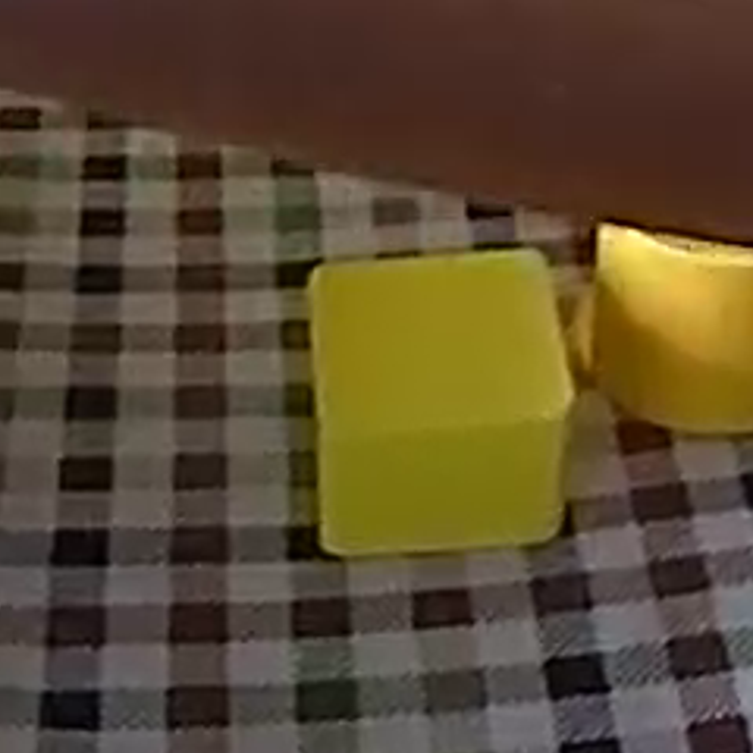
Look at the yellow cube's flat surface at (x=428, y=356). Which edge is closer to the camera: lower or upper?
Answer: The lower edge.
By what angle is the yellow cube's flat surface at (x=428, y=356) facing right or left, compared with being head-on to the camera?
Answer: 0 degrees.
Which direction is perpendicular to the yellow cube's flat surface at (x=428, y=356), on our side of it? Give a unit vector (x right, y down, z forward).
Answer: x=-0.02, y=-0.67, z=-0.74
